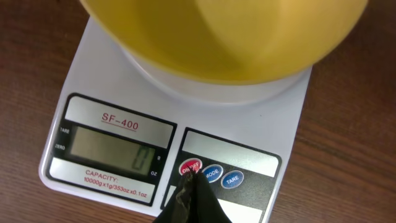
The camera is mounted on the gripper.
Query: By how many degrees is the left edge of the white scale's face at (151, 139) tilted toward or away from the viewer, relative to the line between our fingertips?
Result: 5° toward
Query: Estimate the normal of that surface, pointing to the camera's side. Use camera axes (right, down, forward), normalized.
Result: [0.08, 0.03, -1.00]
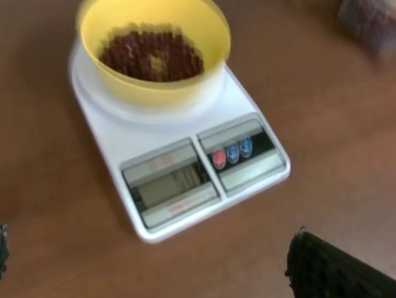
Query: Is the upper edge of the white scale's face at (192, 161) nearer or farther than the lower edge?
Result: farther
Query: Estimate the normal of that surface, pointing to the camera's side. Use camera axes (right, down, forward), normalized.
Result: [0.30, -0.37, -0.88]
